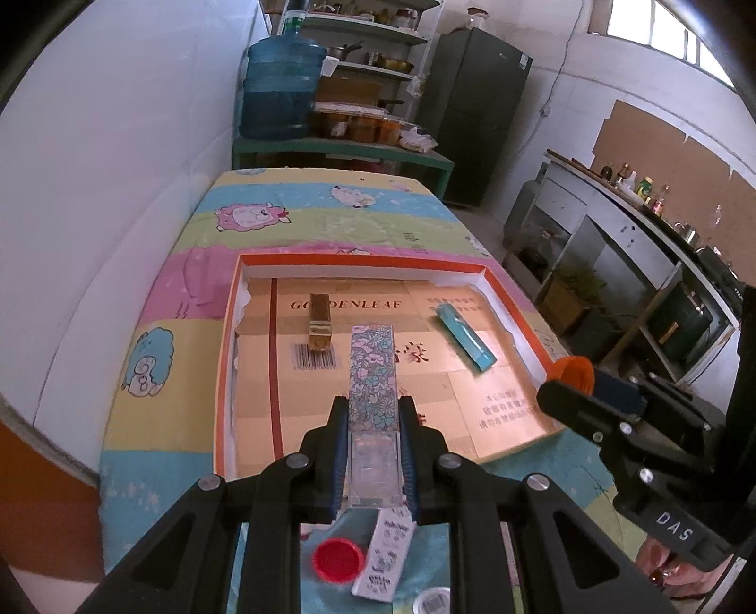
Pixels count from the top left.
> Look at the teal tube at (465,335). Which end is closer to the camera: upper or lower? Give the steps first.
Ends: upper (439,304); lower (490,368)
Axis, lower to upper (right, down, forward): (-0.48, -0.69, 0.53)
Result: Lower
